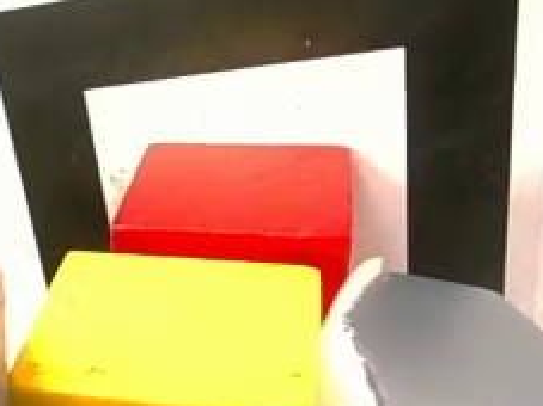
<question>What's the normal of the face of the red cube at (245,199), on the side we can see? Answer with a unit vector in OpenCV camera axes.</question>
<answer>(0.02, -0.91, -0.41)</answer>
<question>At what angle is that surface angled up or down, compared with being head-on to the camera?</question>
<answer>up by 66°</answer>
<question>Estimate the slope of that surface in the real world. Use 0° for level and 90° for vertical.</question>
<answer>89°</answer>
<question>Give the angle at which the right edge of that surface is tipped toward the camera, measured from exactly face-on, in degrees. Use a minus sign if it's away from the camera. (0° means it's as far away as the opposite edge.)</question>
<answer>-2</answer>
